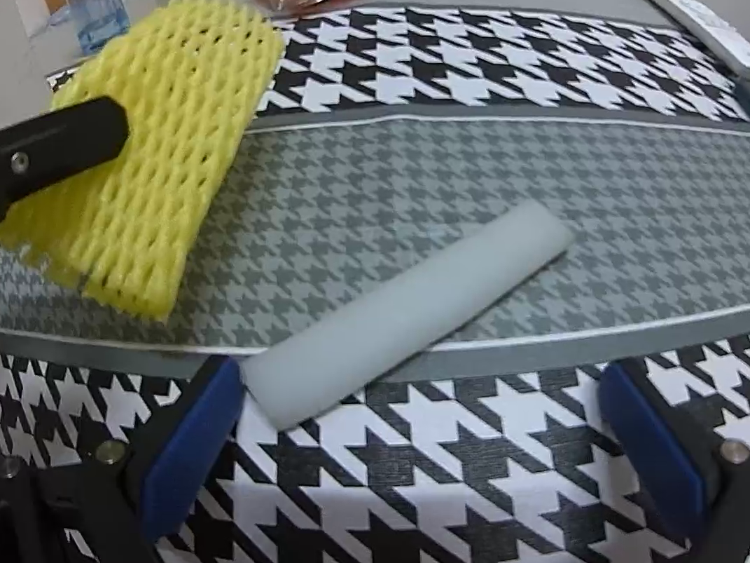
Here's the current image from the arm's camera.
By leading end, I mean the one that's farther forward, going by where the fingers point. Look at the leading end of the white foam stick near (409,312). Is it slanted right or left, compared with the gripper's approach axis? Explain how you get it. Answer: Ends: right (558,212); left (257,406)
Axis, left to right (right, down, forward): [0.83, -0.50, 0.23]
Fingers: [0.10, -0.36, 0.93]
Result: Right.
